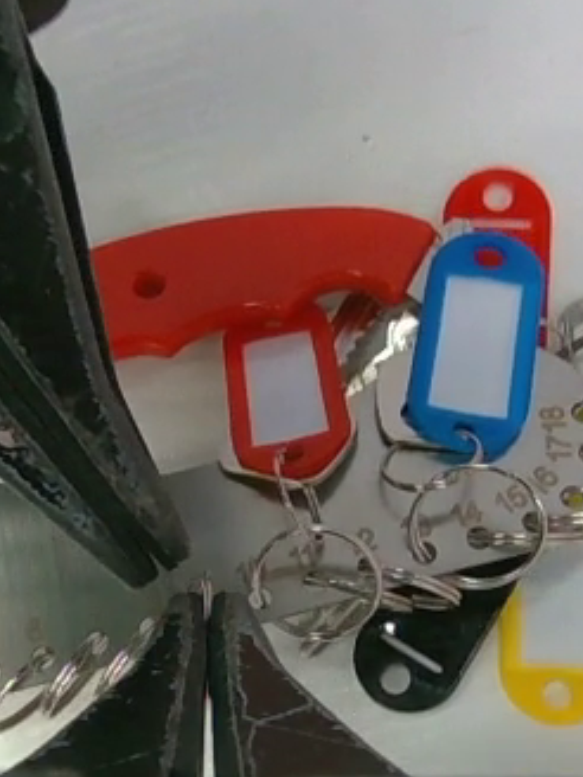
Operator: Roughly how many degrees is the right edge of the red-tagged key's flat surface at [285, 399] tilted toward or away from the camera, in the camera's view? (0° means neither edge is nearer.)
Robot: toward by 7°
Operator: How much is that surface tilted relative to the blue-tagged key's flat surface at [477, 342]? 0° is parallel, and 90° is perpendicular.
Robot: 8°
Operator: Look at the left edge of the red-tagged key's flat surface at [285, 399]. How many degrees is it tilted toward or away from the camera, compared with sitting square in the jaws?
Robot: away by 11°
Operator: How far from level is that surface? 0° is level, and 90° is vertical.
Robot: 10°
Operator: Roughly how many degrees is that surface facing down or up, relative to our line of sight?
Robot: up by 18°
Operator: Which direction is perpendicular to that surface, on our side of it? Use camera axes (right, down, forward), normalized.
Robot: (-0.11, -0.32, -0.94)
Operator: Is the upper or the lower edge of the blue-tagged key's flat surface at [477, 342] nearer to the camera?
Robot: lower
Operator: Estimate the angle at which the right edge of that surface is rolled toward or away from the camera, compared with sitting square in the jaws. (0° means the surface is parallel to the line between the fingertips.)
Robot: toward by 4°
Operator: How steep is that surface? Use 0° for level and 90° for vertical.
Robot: 12°
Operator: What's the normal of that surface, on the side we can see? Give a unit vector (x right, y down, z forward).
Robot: (0.01, -0.40, -0.92)
